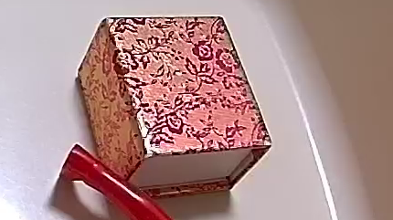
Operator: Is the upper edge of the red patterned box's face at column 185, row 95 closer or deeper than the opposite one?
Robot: Deeper
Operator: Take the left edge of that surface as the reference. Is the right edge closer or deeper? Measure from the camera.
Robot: Deeper
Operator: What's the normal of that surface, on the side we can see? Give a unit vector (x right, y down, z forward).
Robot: x=0.33, y=-0.53, z=-0.78
